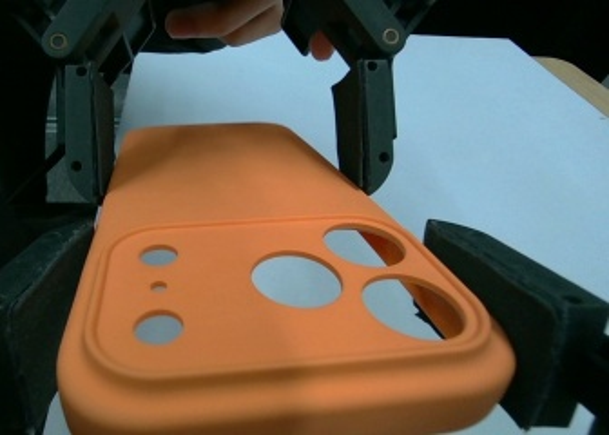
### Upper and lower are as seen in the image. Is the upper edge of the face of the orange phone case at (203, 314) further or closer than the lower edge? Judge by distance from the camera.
Further.

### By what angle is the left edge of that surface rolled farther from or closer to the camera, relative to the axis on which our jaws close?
1° closer to the camera.

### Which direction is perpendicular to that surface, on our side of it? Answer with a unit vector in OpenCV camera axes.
x=0.12, y=-0.85, z=-0.50

